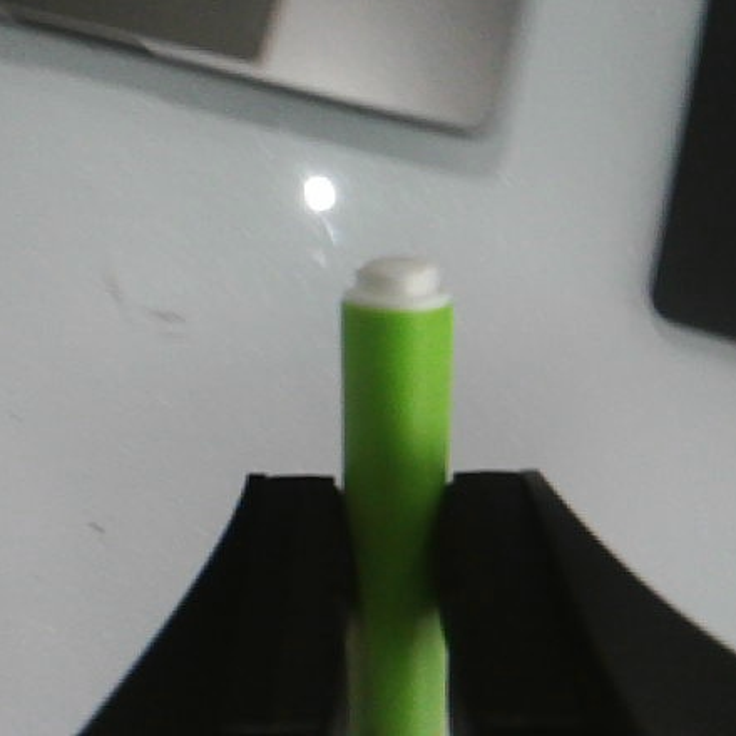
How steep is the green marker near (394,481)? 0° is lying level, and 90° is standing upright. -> 32 degrees
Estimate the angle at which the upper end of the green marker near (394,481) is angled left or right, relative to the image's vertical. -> 1 degree left
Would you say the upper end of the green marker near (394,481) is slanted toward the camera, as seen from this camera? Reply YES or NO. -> YES
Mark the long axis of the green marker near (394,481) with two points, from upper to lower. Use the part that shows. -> (392,258) and (397,735)
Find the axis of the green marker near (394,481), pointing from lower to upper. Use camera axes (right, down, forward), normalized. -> x=-0.02, y=-0.96, z=-0.29
